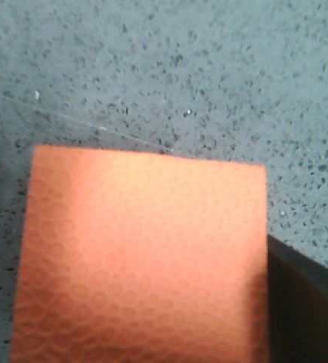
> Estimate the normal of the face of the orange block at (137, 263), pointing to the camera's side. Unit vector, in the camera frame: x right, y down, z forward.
x=0.23, y=-0.18, z=-0.96
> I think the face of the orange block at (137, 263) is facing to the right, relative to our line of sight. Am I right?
Yes
